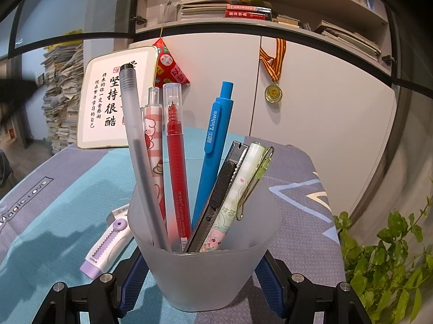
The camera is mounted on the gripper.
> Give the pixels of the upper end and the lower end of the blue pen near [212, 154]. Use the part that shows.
[229, 81] and [195, 228]
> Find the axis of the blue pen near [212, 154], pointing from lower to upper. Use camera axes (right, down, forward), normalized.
[0.23, -0.93, -0.28]
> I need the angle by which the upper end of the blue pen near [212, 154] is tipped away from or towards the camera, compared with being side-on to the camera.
17 deg towards.
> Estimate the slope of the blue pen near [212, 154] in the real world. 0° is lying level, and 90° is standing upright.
76 deg.
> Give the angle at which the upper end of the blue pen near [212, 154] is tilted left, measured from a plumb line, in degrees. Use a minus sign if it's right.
-8
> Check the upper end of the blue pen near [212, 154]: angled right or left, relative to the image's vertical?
Right.
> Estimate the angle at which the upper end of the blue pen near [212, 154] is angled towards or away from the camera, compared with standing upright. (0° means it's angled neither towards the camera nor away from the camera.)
12 deg away.
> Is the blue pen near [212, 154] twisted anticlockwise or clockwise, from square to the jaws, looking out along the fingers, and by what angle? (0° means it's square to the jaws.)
12 deg clockwise.
